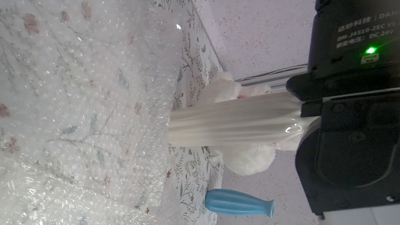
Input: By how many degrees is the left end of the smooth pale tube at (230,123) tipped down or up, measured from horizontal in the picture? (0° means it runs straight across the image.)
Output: 8 deg down.
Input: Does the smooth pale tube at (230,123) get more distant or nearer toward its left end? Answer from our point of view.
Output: More distant.
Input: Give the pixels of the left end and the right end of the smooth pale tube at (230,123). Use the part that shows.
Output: (168,132) and (317,111)
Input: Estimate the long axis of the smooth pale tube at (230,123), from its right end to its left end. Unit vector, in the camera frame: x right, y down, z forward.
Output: [-0.96, 0.10, 0.27]
